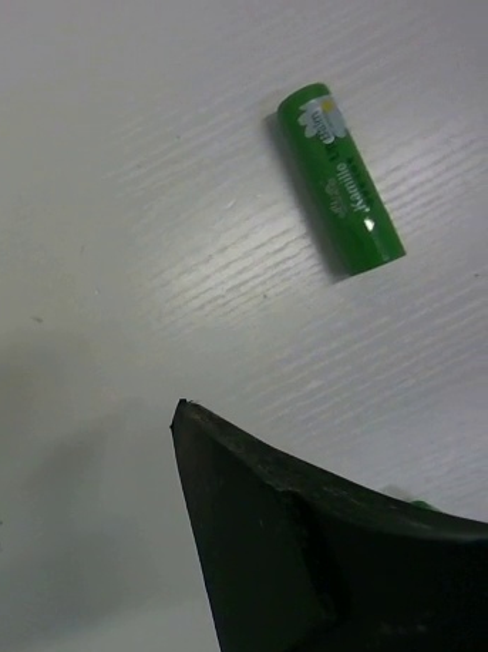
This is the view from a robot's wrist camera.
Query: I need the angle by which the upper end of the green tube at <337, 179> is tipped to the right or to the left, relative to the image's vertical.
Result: Left by 25°
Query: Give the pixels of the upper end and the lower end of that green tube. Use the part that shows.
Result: <296, 91> and <377, 266>
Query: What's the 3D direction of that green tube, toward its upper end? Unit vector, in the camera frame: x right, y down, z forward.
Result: (-0.39, -0.92, -0.08)
